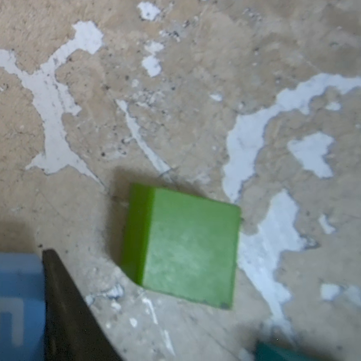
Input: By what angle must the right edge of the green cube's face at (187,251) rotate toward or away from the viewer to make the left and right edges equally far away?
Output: Turn it toward the viewer by 30 degrees.
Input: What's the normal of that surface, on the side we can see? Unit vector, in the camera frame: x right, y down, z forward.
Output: x=0.49, y=0.06, z=-0.87
